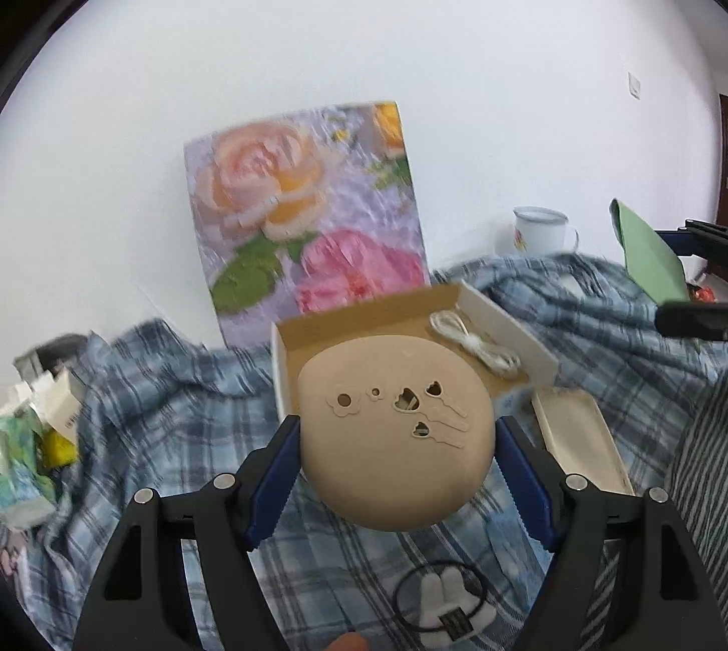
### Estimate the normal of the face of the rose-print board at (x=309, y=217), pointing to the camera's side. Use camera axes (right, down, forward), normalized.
x=0.23, y=0.22, z=-0.95

